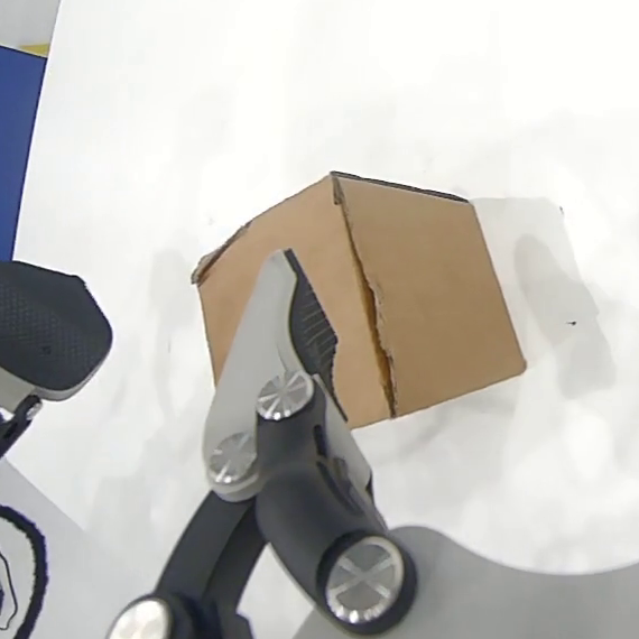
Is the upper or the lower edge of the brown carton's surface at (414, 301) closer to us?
Lower

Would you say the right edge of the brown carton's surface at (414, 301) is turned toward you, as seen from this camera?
No

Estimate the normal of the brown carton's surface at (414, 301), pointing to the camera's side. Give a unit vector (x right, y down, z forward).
x=0.60, y=-0.27, z=-0.75

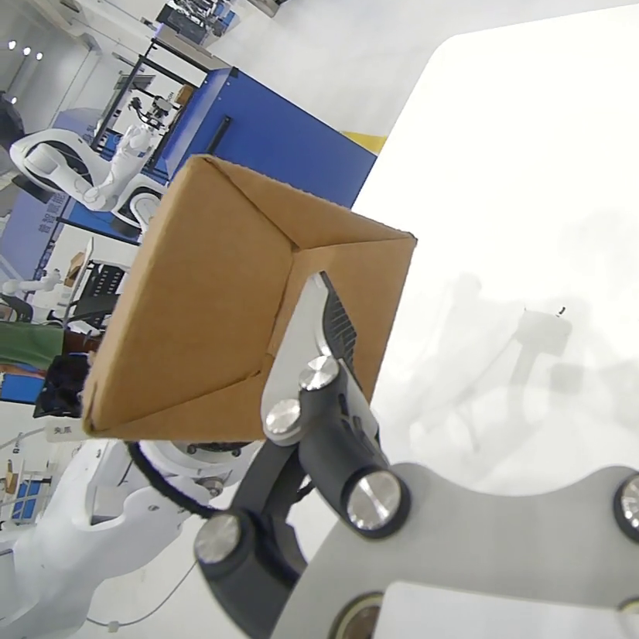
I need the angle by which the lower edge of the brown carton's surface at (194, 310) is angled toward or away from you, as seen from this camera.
5° away

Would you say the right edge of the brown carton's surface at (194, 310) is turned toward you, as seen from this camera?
No

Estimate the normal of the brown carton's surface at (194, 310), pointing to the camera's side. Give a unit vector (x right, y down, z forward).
x=0.63, y=0.10, z=-0.77

